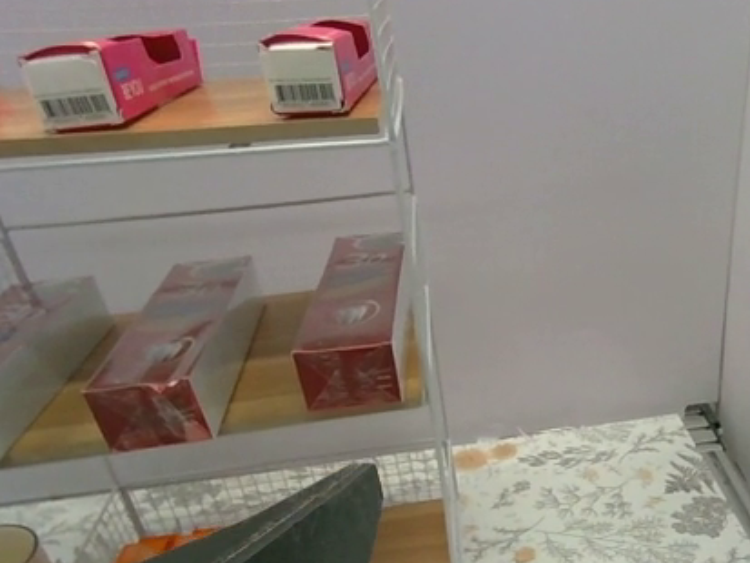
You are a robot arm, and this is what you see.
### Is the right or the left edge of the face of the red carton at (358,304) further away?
the left edge

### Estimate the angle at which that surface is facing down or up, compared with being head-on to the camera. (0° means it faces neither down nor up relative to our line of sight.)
66 degrees up

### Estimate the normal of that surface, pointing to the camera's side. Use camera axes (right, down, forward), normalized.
x=-0.19, y=-0.91, z=-0.37

